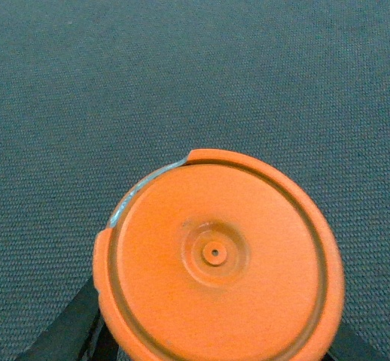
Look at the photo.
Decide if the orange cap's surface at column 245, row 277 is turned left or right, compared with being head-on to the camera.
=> right
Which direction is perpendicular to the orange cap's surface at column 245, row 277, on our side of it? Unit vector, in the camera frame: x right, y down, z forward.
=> (0.10, -0.36, -0.93)
